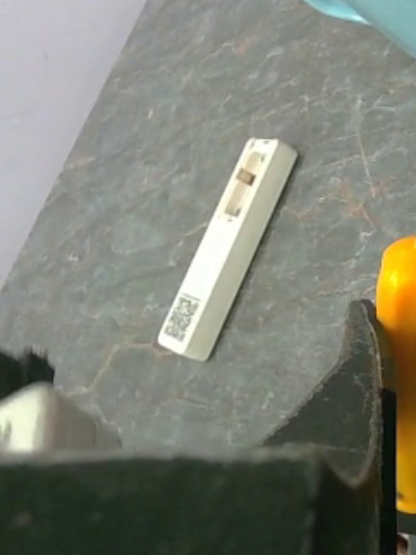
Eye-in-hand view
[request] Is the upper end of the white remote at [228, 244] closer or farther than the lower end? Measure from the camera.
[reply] farther
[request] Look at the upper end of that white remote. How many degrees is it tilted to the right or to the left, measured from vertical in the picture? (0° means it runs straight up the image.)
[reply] 23° right
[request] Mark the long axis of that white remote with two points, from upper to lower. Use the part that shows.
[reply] [273, 138] and [182, 354]
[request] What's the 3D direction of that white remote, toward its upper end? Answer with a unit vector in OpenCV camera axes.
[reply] (0.37, -0.92, 0.12)
